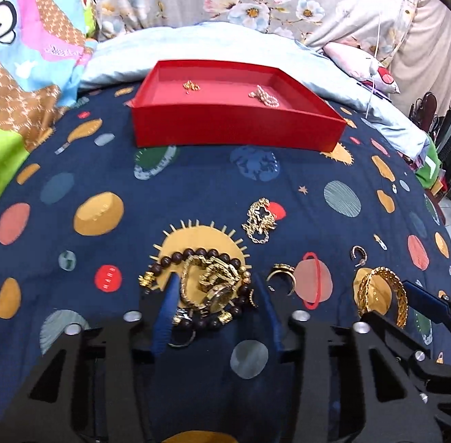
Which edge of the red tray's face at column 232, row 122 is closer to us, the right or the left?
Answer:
left
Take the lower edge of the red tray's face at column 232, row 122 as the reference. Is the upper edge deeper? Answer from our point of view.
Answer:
no
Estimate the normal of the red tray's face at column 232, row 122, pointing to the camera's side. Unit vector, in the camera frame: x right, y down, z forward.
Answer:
(0.15, 0.84, -0.53)
